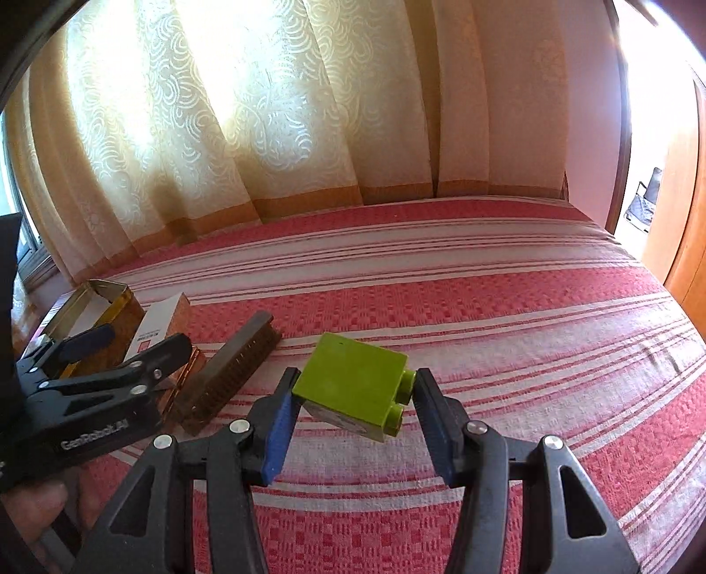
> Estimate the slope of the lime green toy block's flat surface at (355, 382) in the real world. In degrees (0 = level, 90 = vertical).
10°
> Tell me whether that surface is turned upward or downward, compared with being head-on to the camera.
up
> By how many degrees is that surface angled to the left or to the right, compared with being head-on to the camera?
left by 9°
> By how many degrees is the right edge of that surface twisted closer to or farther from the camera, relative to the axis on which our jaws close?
closer by 8°
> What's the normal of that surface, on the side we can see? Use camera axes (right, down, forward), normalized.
(-0.15, -0.65, -0.74)
